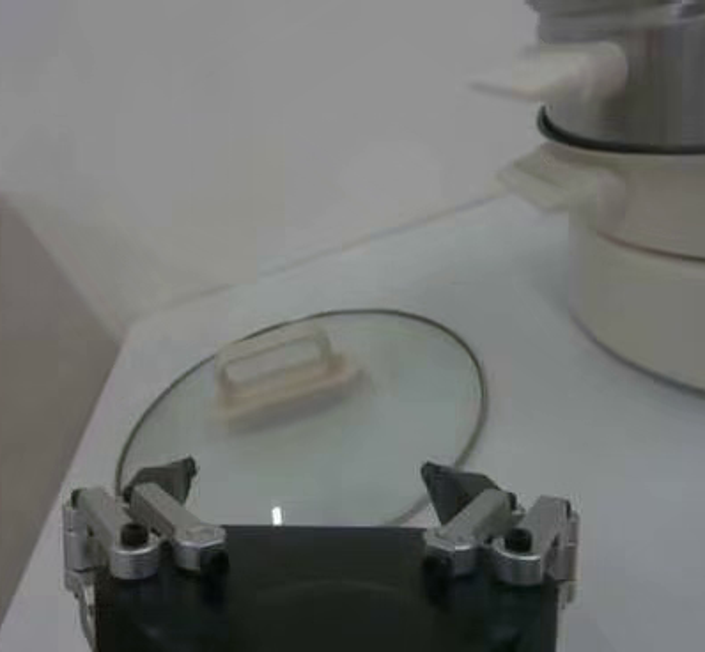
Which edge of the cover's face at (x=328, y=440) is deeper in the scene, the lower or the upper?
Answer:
The upper edge.
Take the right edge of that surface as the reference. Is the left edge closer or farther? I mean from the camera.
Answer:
Farther.
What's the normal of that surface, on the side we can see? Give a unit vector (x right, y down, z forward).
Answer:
[-0.25, -0.81, -0.53]
